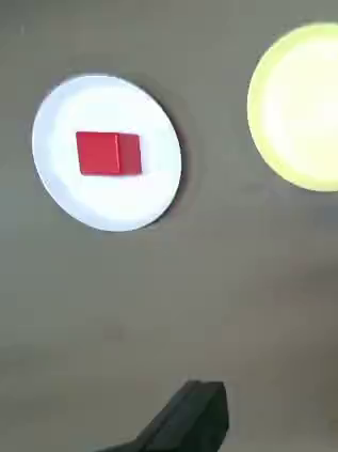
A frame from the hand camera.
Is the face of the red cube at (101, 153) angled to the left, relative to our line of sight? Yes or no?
yes
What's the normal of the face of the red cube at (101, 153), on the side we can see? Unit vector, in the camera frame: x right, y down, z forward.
x=-0.40, y=0.17, z=-0.90
